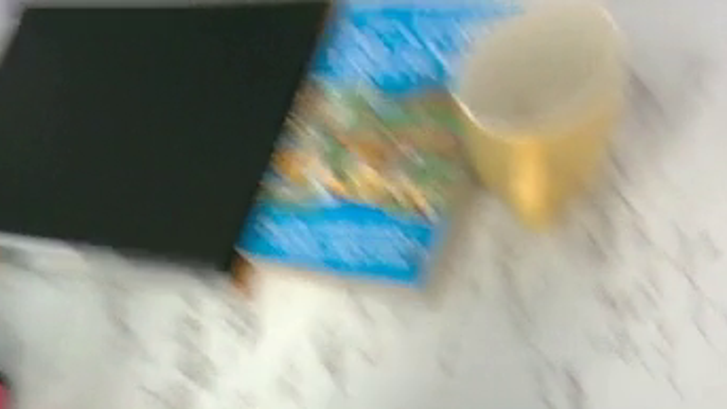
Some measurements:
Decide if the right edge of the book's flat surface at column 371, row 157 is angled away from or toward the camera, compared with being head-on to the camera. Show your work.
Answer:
Normal (right, down, forward): x=-0.29, y=-0.53, z=-0.80
Result: Toward.
